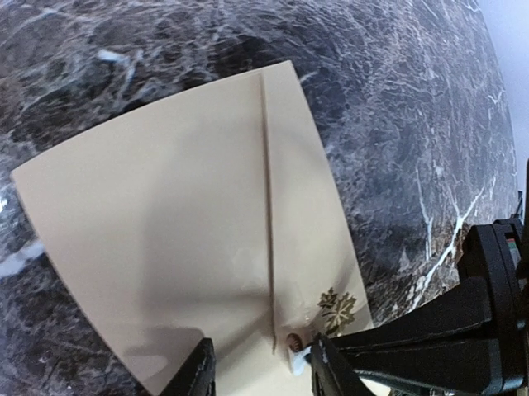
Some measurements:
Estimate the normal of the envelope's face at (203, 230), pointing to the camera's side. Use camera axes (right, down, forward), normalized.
[0.51, 0.01, -0.86]
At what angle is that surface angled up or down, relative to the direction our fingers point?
23 degrees up.
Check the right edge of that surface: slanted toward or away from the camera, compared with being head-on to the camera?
Away.
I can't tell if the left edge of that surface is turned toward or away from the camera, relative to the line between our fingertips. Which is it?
Toward.
